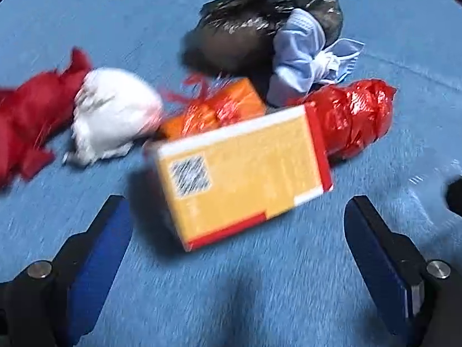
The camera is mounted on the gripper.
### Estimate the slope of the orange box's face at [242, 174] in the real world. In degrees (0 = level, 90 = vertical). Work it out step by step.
Normal (right, down, forward): [0.37, 0.09, -0.93]
Up: [0.12, -0.52, -0.84]
Result: 39 degrees.

